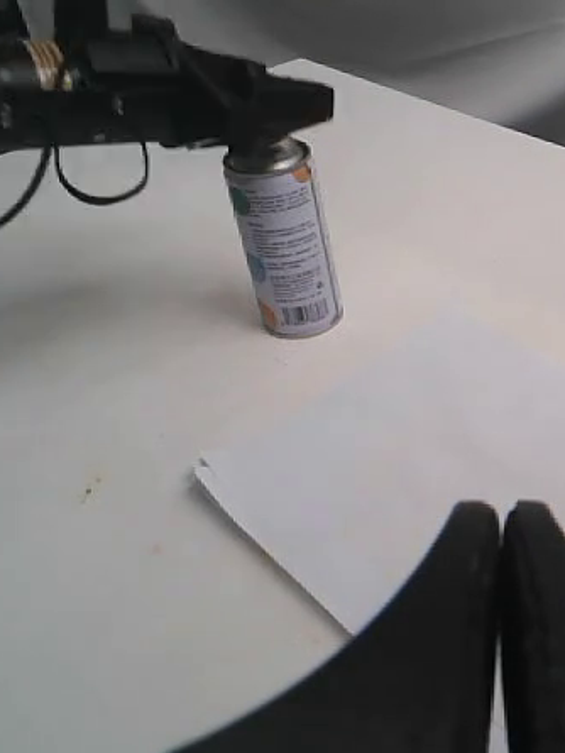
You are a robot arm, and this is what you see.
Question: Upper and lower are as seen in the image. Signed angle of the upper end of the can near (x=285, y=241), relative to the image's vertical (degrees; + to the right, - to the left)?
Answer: -10

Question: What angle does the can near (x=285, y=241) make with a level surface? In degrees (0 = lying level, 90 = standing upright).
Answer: 87°

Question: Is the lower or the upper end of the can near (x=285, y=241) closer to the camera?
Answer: the upper end

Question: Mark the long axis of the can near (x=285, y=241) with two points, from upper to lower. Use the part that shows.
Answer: (x=267, y=140) and (x=302, y=337)

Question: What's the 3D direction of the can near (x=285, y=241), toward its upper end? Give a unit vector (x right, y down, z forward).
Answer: (-0.15, -0.81, -0.57)

